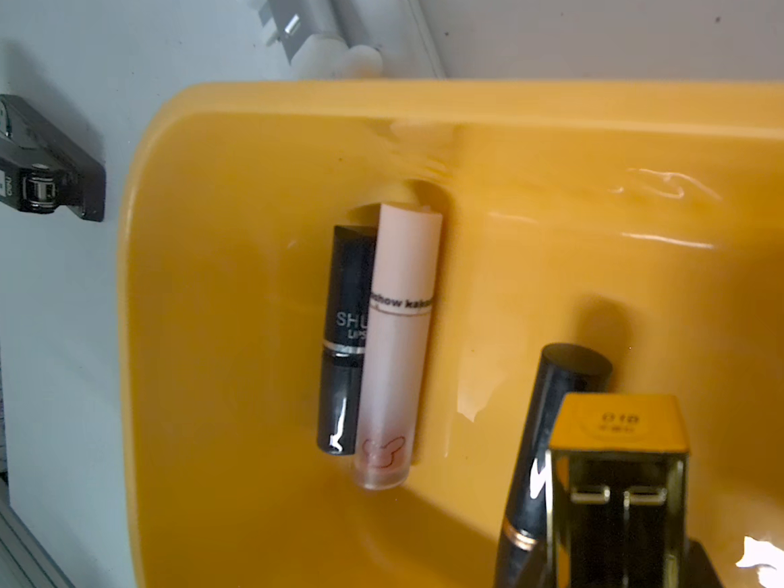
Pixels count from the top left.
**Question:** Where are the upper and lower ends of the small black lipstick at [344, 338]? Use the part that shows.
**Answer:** [353, 224] and [334, 455]

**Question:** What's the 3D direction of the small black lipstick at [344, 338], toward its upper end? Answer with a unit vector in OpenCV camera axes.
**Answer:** x=0.10, y=-0.97, z=-0.21

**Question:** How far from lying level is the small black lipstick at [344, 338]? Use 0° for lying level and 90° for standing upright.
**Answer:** 1°

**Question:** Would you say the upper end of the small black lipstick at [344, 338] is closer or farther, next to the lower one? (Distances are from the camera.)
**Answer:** Closer

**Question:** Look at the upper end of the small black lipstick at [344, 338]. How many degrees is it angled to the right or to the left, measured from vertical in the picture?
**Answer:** Right by 5°

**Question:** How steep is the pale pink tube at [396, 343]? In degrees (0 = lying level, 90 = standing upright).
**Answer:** 1°

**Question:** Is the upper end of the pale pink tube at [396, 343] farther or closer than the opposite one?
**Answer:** Closer

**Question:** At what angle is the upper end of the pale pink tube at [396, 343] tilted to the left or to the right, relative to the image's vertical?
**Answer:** Right by 7°

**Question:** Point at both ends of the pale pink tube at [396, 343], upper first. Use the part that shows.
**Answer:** [412, 205] and [378, 489]

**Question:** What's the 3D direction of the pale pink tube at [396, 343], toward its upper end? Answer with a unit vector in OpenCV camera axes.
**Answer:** x=0.11, y=-0.95, z=-0.28

